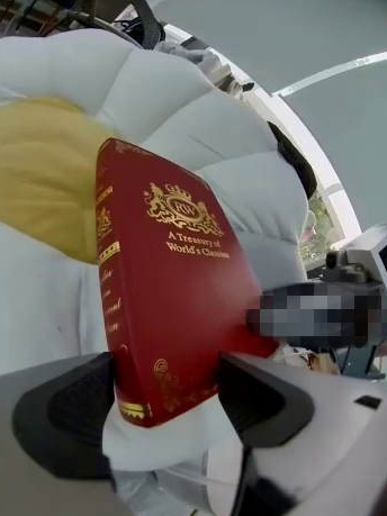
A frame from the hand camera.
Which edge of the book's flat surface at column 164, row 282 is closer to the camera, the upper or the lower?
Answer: the lower edge
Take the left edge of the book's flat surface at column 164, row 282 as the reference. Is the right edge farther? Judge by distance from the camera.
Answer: yes
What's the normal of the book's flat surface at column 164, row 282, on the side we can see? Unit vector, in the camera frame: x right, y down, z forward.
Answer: [0.64, -0.48, -0.60]
